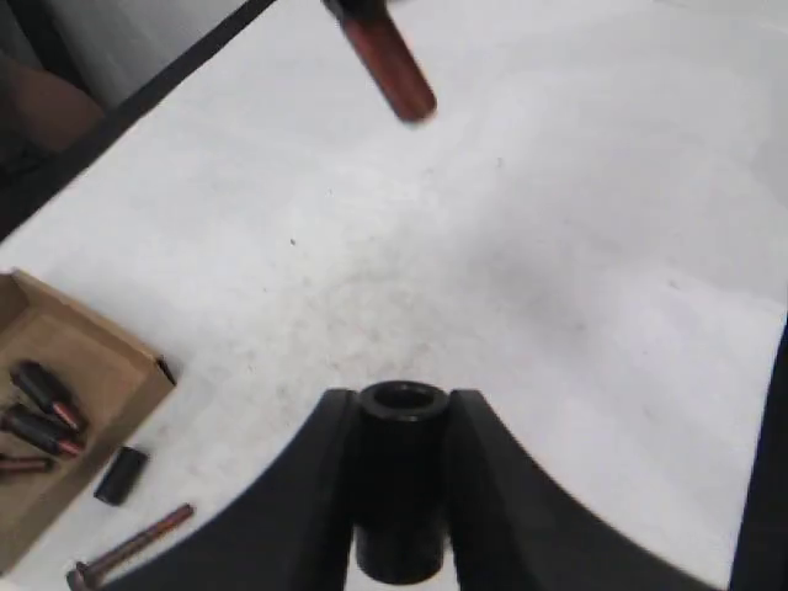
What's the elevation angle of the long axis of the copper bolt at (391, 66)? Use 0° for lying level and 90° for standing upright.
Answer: 63°.
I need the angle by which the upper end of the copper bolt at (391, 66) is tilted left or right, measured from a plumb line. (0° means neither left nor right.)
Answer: Left by 26°.
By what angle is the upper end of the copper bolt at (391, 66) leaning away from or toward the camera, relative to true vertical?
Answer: Away by 6°.
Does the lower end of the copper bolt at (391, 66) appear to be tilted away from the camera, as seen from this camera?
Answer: Yep.
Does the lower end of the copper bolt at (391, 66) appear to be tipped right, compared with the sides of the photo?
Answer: Yep.
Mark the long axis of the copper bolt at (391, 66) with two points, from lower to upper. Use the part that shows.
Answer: (423, 119) and (357, 9)
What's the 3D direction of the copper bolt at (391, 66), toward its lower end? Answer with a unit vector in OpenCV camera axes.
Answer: [0.48, 0.54, 0.69]
